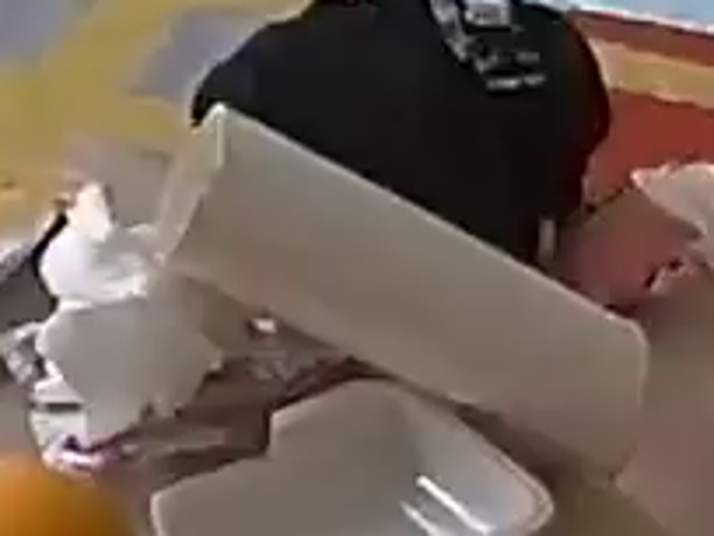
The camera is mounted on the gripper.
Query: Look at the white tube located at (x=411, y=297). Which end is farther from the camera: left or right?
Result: the right end
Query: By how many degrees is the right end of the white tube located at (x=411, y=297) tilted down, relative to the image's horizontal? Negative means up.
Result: 28
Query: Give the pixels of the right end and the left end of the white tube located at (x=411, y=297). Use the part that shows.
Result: (x=645, y=423) and (x=174, y=174)
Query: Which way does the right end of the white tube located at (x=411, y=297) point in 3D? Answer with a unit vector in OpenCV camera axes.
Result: (0.87, 0.45, 0.20)
